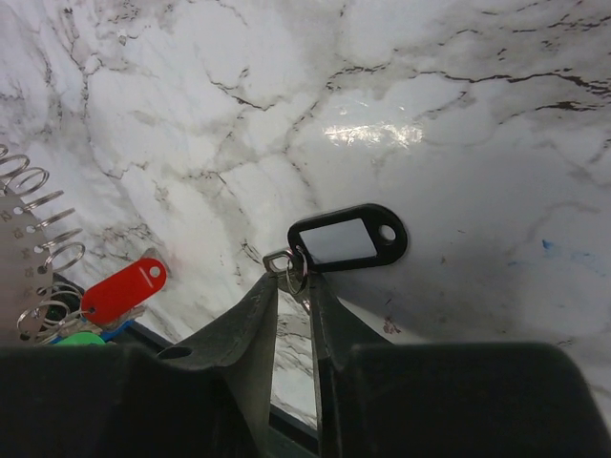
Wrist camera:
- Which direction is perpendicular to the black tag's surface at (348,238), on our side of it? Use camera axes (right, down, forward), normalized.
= (-0.58, 0.45, -0.68)
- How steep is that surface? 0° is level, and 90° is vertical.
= 2°.
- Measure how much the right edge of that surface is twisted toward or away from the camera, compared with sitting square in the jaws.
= Toward by 35°.
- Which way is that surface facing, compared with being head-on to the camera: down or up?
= Down.
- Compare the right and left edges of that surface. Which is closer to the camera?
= Right.
